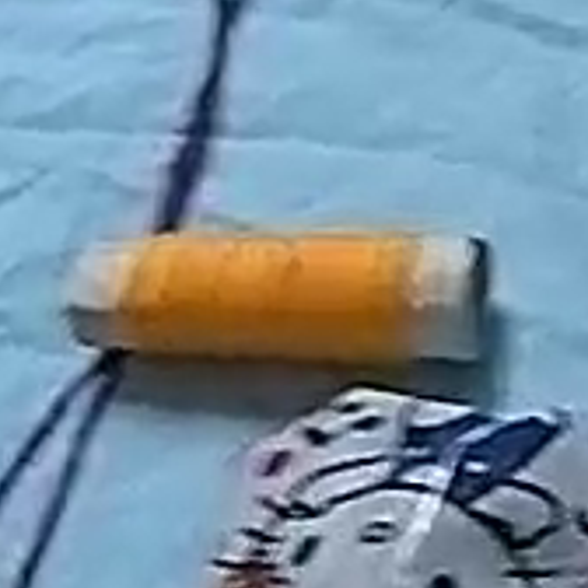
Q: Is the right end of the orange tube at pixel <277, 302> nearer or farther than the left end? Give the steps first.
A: Ends: right <488, 303>; left <68, 299>
Axis, left to right (right, down, forward): (0.94, 0.00, -0.34)
Result: Nearer
